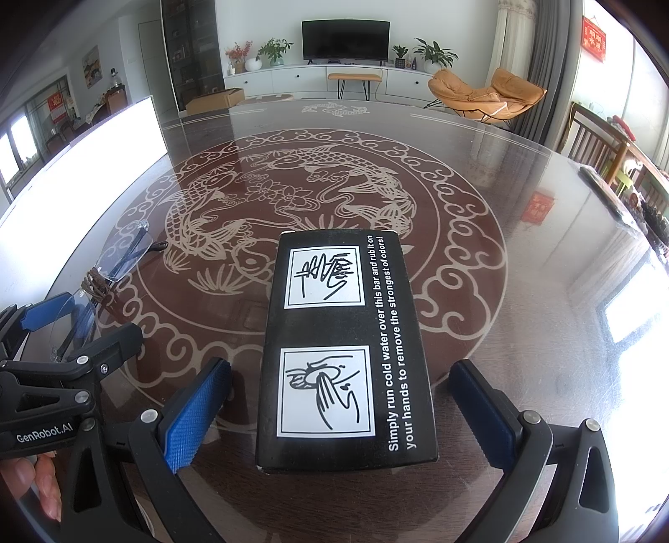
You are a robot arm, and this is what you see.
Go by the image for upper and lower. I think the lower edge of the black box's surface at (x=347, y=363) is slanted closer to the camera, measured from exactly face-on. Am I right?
yes

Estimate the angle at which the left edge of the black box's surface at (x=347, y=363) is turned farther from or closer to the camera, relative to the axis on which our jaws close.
farther from the camera by 1 deg

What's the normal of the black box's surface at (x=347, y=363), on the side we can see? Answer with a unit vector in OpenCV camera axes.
x=-0.02, y=-0.62, z=-0.78

